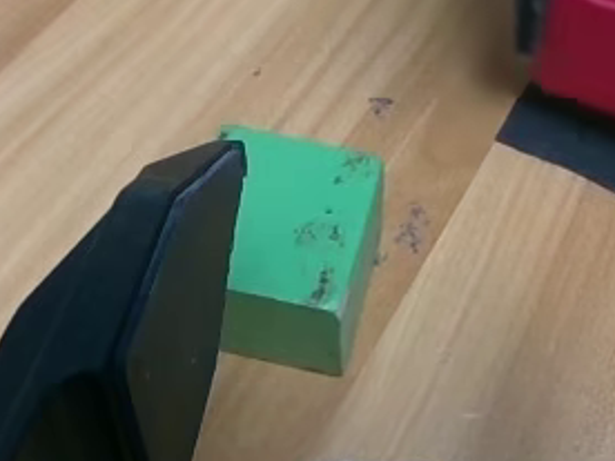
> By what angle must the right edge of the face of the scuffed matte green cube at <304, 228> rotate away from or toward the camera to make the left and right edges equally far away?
turn it away from the camera by 5°
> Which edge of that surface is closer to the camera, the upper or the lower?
the lower edge
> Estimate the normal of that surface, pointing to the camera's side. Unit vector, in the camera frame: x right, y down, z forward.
[-0.07, -0.50, -0.86]
